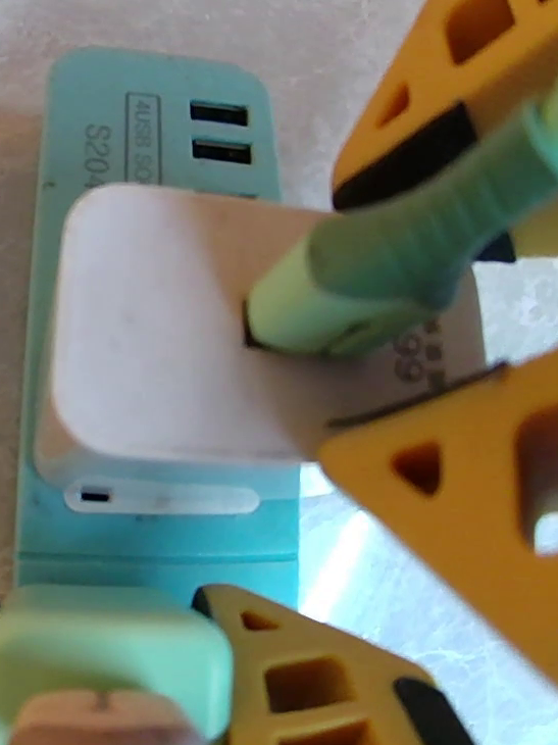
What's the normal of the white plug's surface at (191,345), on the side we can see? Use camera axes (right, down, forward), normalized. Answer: x=0.40, y=-0.21, z=-0.89
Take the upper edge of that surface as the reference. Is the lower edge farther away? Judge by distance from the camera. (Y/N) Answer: N
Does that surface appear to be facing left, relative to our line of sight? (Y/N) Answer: N
